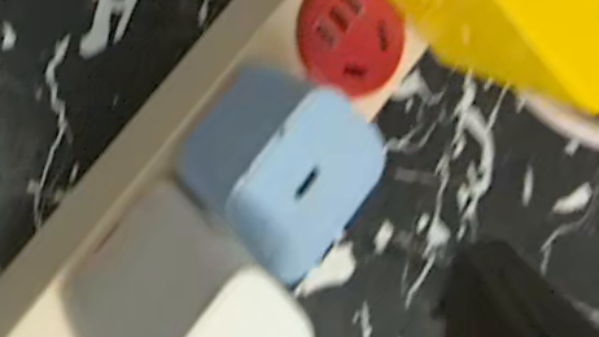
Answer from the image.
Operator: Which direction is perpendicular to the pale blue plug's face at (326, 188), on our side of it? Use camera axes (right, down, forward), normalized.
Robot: x=0.42, y=0.23, z=-0.88
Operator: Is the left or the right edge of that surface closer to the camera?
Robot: left
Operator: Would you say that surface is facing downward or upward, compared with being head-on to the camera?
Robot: down
